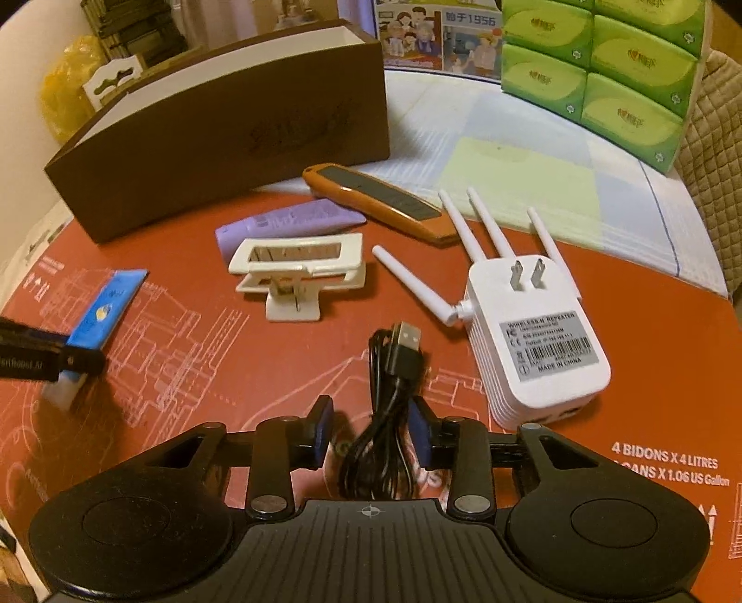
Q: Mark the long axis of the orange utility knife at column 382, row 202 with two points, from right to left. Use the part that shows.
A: column 458, row 239 and column 304, row 169
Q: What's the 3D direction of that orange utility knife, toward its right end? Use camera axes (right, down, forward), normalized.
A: x=0.80, y=0.49, z=-0.35
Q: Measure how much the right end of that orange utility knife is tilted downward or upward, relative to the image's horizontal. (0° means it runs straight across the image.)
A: Down by 24°.
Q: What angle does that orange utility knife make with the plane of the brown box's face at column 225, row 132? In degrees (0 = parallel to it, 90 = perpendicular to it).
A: 48°.
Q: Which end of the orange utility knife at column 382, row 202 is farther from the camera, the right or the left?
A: Left.
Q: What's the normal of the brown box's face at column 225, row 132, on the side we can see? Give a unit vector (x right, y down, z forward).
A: x=0.19, y=0.79, z=-0.59
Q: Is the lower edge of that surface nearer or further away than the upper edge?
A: Further away.
